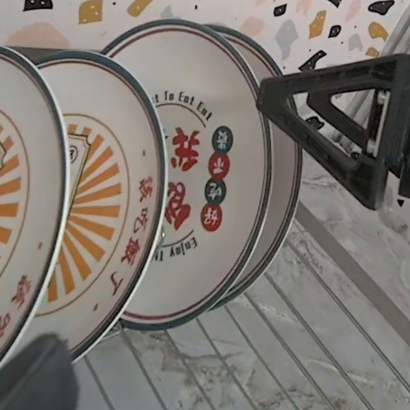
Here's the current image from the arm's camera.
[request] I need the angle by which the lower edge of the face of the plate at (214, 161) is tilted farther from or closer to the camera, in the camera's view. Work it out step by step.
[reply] Normal (right, down, forward): x=-0.54, y=0.00, z=-0.84
Result: closer by 4°
